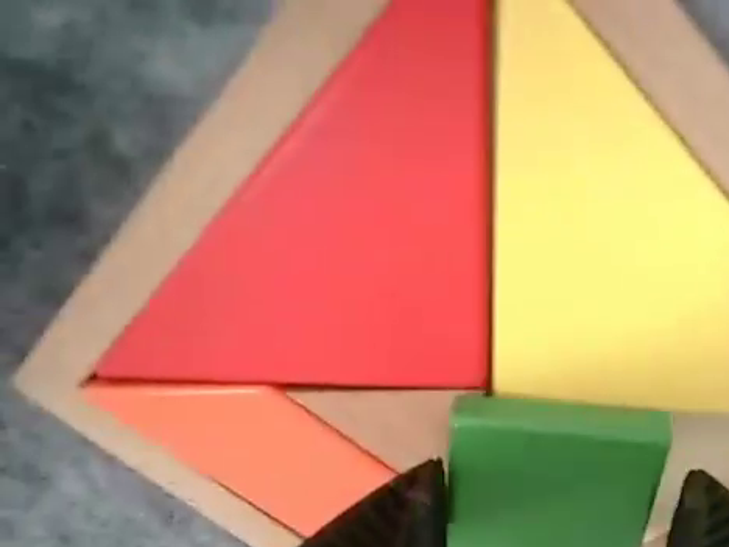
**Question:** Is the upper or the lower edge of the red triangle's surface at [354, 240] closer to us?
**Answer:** upper

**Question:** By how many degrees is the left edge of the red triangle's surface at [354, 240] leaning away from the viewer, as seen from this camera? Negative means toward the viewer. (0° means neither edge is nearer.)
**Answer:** 15

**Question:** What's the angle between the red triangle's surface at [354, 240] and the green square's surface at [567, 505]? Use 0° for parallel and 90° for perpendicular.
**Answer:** 3°

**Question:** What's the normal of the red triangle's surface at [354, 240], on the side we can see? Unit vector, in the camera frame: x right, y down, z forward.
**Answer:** x=-0.22, y=0.38, z=-0.90

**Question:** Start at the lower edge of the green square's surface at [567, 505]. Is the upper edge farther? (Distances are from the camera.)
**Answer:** no

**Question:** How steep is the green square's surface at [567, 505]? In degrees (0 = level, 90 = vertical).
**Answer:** 2°

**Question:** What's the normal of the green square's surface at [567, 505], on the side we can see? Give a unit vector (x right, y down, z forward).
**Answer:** x=-0.19, y=0.42, z=-0.89

